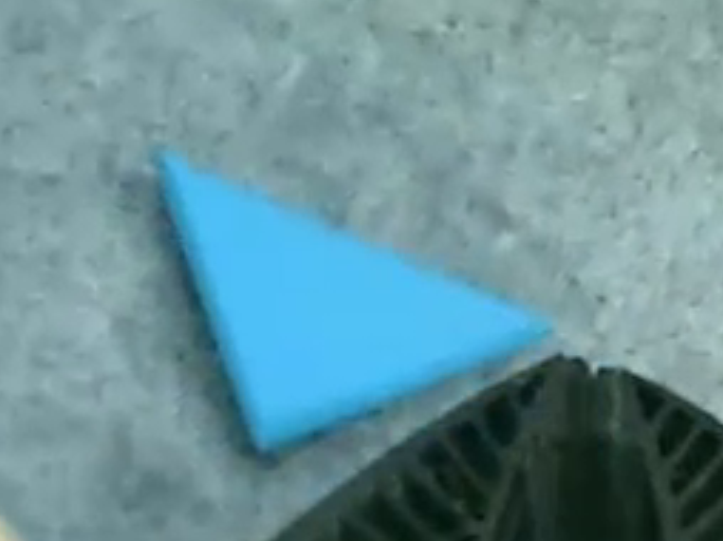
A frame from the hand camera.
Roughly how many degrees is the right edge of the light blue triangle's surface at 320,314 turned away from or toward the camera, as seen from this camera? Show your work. Normal (right, down, forward): x=0.10, y=-0.24, z=-0.96
Result: away by 4°
